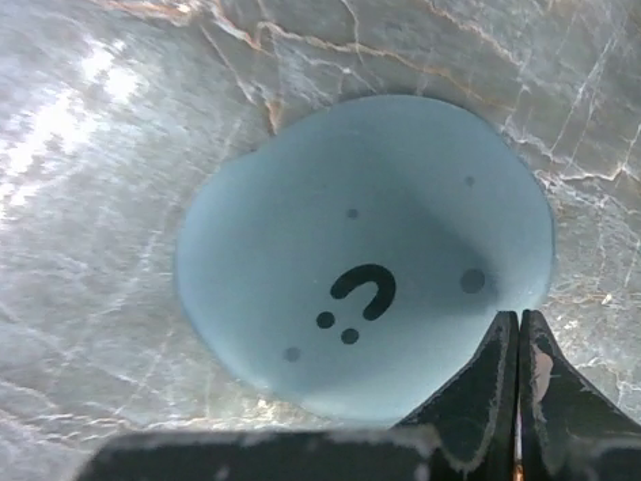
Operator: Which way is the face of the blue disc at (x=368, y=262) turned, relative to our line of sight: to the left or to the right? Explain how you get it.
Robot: Normal (right, down, forward): (0.10, 0.28, -0.96)
Result: Right.
